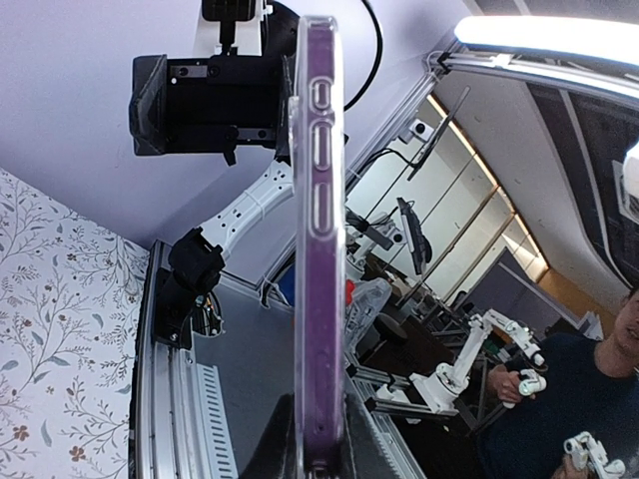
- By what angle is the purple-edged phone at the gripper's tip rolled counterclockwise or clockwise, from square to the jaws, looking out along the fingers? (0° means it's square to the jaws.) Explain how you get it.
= Ends: upper (317, 17); lower (322, 476)
Axis, lower to upper (right, down, forward): x=-0.01, y=-0.99, z=0.13
Fingers: x=0.00, y=-0.44, z=0.90
Result: 0°.
